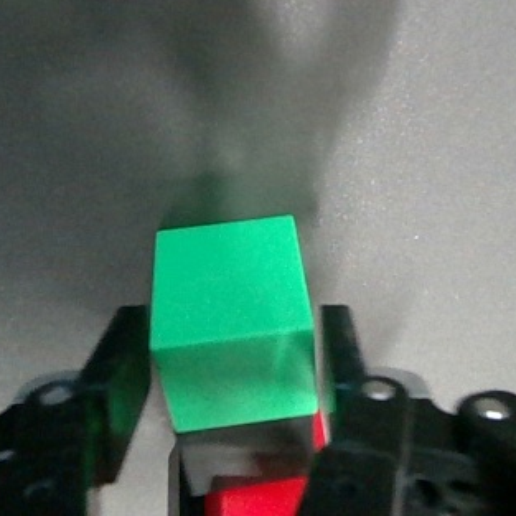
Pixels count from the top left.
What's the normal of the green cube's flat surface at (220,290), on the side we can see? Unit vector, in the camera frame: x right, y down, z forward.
x=-0.06, y=-0.67, z=-0.74

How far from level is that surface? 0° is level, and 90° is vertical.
89°

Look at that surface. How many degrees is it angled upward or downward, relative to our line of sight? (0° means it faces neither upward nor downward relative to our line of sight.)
39° upward

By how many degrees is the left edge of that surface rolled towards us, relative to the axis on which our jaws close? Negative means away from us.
-2

